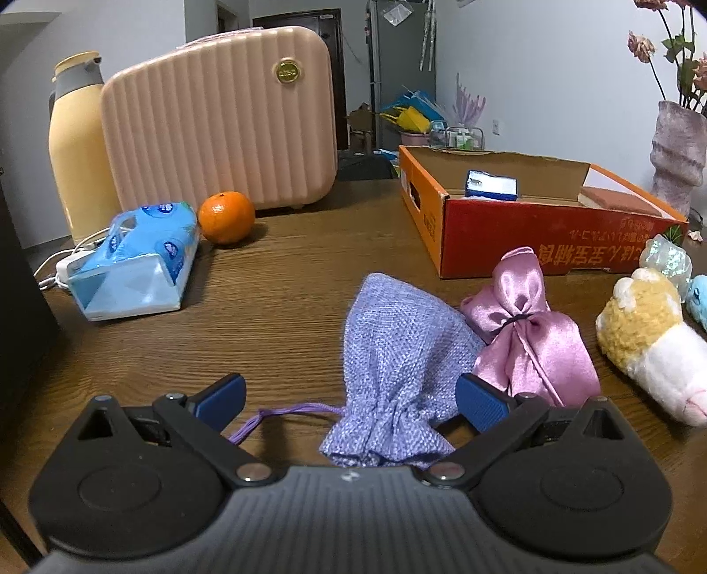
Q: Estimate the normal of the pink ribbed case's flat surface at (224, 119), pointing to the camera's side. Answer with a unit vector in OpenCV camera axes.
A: (0.10, 0.56, -0.82)
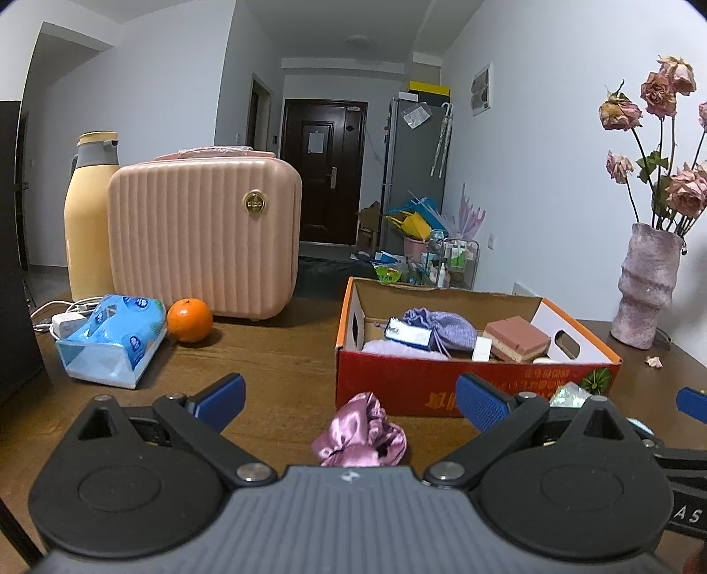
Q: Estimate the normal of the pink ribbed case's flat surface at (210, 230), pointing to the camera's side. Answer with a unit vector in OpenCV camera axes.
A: (0.04, 0.32, -0.95)
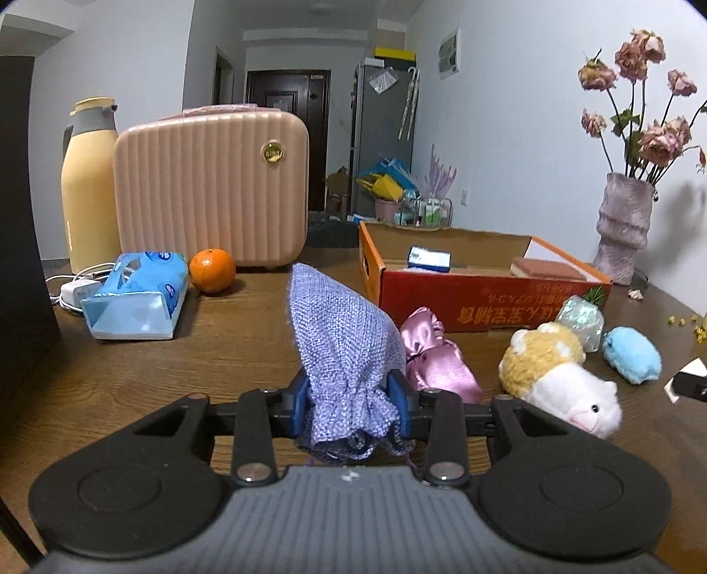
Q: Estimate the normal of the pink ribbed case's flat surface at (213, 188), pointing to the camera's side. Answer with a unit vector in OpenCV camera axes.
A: (0.15, 0.40, -0.90)
